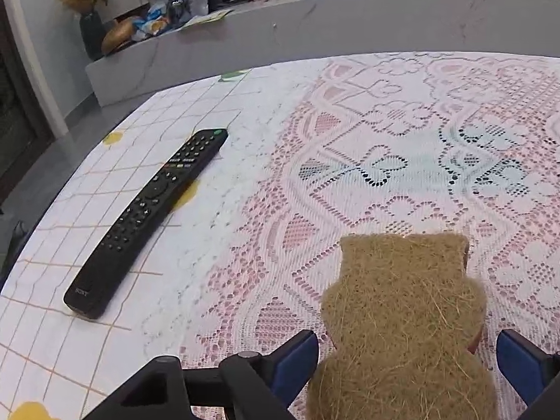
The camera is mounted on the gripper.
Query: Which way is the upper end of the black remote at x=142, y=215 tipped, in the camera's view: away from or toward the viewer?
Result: away from the viewer
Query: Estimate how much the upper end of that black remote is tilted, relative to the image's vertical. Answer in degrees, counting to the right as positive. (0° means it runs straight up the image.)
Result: 37
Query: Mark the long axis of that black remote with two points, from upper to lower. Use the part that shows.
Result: x=220, y=125 and x=77, y=314
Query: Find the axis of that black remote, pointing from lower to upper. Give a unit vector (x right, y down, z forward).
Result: x=0.39, y=-0.67, z=0.63
